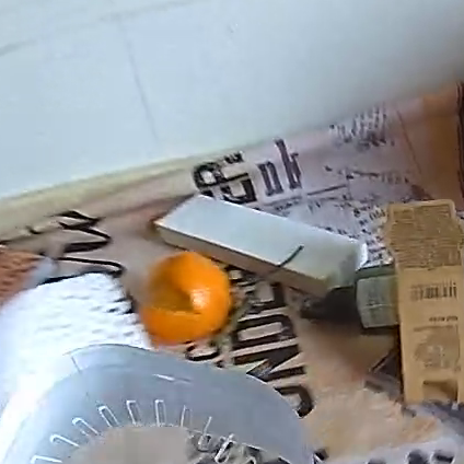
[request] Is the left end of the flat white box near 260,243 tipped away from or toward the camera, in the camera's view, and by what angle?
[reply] away from the camera by 36°
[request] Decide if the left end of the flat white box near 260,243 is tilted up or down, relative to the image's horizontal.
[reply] up
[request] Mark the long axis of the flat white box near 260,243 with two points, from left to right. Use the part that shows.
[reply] 160,208 and 360,280
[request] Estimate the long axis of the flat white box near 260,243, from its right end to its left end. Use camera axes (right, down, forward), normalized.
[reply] x=-0.75, y=-0.26, z=0.61
